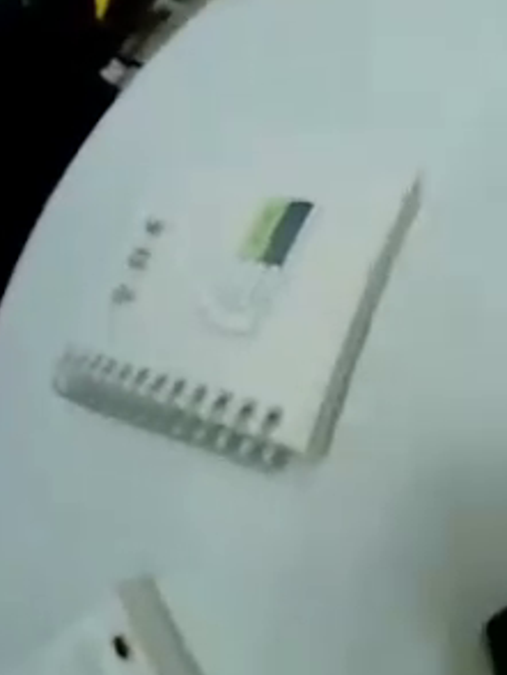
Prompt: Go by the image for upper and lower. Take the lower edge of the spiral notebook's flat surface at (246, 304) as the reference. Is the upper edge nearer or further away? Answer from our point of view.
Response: Further away

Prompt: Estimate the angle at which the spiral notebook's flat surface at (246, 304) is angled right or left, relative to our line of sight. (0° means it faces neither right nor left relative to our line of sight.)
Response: Left by 31 degrees

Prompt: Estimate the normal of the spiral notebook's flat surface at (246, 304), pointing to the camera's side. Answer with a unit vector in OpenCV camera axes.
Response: x=-0.48, y=-0.31, z=-0.82

